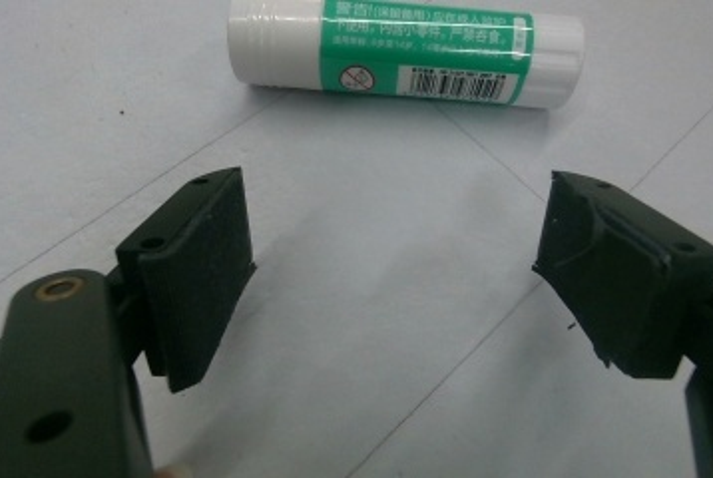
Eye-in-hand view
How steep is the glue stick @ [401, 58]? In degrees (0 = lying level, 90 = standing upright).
1°
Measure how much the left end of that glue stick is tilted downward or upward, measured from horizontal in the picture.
up by 3°
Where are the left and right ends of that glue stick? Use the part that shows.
[229, 50] and [581, 67]
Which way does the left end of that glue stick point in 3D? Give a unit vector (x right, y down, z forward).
x=-1.00, y=-0.06, z=0.06
